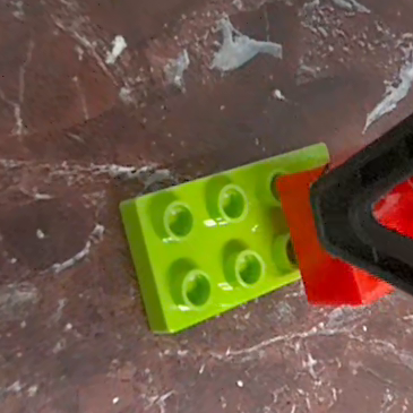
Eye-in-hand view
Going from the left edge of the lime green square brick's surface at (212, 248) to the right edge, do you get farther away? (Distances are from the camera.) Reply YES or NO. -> YES
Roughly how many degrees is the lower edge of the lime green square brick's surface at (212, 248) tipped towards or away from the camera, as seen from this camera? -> Towards by 3°.
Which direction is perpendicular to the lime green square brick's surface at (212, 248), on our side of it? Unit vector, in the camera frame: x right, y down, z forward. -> (0.43, -0.09, -0.90)
